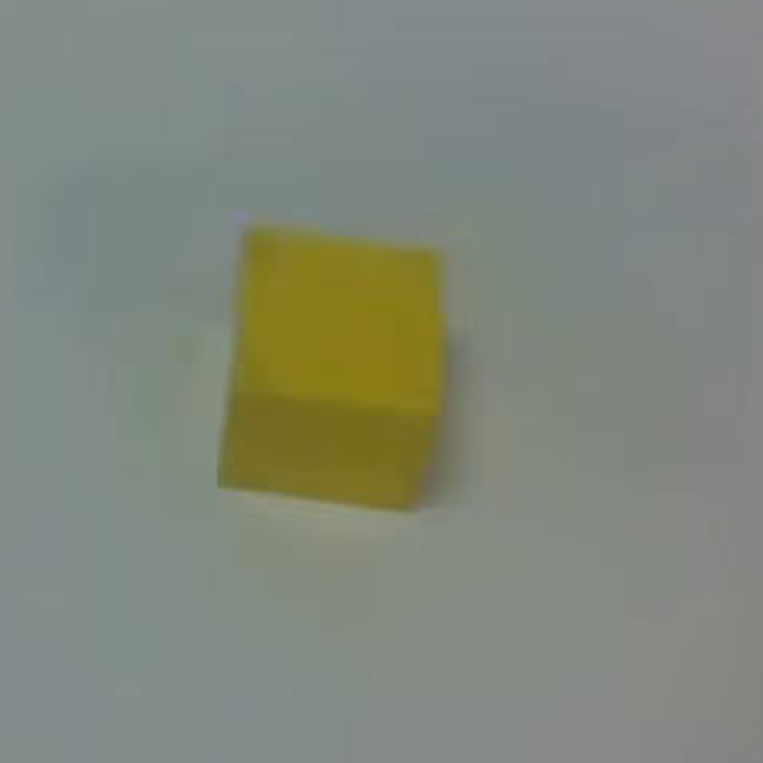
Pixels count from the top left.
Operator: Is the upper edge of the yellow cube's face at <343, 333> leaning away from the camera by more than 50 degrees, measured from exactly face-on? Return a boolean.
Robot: False
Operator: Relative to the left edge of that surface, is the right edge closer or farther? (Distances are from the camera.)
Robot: Farther
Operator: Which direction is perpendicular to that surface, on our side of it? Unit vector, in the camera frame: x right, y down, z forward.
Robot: [0.19, -0.54, -0.82]
